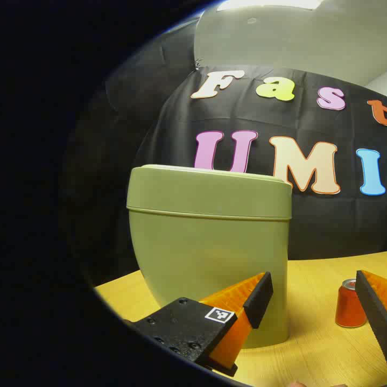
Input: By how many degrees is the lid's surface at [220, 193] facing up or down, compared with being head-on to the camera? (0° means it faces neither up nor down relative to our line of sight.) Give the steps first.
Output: Normal (right, down, forward): [-0.18, -0.02, -0.98]
Result: 1 deg up.
